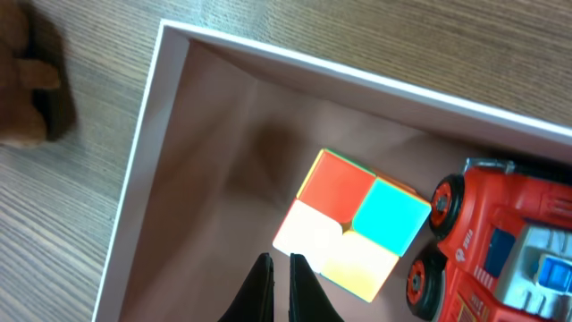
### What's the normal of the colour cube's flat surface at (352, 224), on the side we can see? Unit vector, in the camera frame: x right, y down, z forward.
x=-0.17, y=0.07, z=-0.98

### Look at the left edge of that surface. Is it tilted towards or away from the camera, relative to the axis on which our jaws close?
away

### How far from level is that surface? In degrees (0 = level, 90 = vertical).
3°

